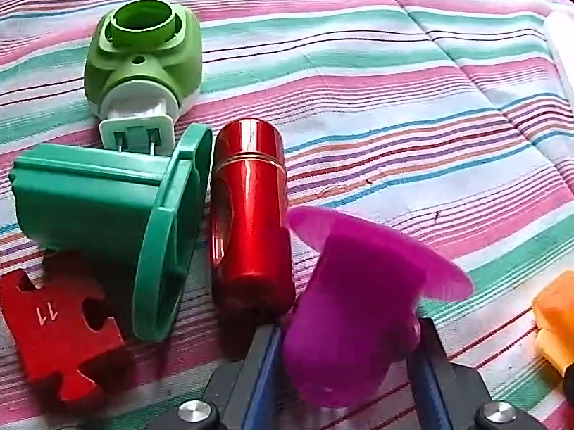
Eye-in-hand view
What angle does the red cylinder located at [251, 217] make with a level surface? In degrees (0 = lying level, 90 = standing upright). 0 degrees
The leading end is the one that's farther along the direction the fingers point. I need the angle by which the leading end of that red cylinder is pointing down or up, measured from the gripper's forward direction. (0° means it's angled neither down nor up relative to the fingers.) up by 41 degrees
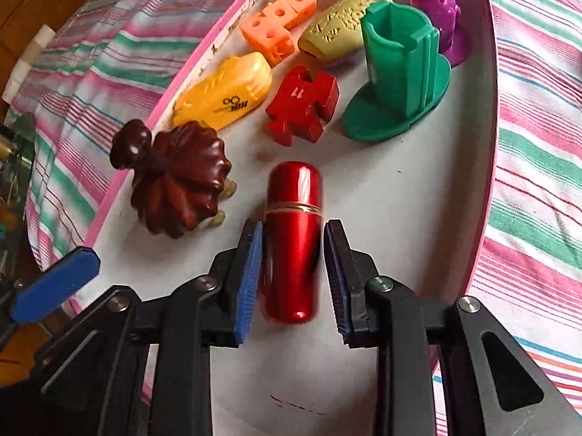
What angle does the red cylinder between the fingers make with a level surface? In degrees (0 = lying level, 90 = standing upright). 7 degrees
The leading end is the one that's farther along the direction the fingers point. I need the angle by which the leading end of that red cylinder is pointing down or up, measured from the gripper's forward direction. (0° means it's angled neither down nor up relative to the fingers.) up by 54 degrees
